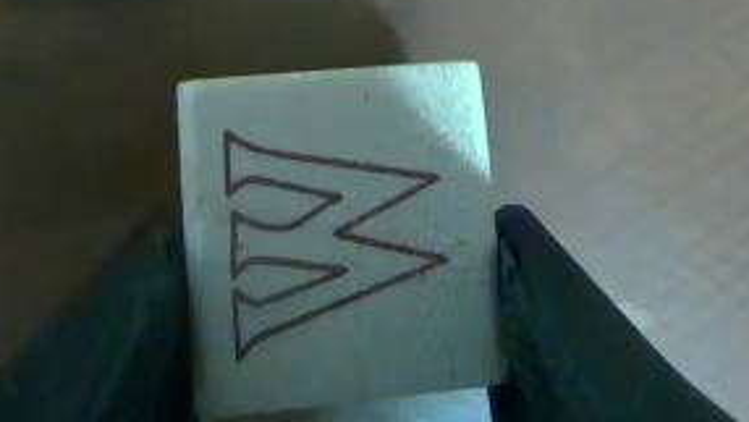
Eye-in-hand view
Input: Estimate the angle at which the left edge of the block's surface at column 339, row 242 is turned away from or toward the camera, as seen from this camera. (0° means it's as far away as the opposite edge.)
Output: Toward by 4 degrees.
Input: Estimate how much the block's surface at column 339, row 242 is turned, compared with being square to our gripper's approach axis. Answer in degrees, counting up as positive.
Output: 36
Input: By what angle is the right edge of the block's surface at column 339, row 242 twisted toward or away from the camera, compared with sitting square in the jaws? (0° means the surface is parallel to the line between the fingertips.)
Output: Away by 4 degrees.
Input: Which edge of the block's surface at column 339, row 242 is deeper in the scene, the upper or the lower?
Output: Lower.
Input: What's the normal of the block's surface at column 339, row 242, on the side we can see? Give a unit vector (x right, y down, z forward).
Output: (0.11, 0.12, -0.99)
